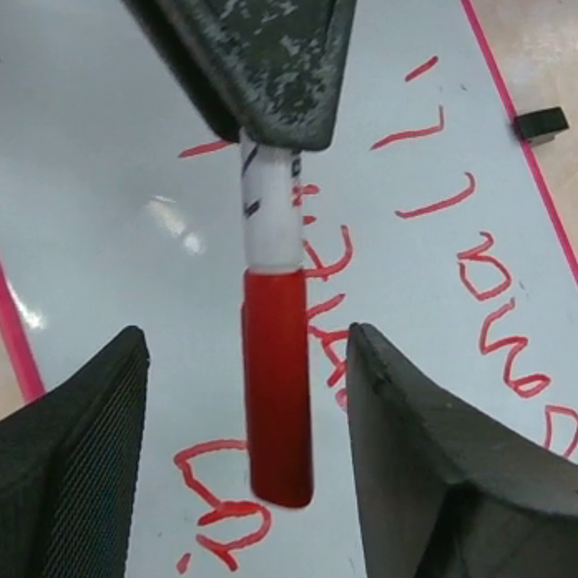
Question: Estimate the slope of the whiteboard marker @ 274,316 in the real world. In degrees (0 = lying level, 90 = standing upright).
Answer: 7 degrees

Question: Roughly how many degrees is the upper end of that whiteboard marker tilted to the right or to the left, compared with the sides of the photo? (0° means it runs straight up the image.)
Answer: 2 degrees left

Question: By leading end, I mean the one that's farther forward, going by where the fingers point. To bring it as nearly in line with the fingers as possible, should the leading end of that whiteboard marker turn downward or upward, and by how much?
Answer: turn it 48 degrees down

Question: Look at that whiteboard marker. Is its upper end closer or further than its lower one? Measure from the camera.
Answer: closer

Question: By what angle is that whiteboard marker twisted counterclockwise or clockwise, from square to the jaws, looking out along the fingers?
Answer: 3 degrees CCW

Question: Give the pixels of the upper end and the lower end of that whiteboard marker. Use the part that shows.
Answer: 269,132 and 279,508

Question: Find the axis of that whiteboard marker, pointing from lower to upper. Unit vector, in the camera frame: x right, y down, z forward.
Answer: (-0.02, -0.98, -0.20)

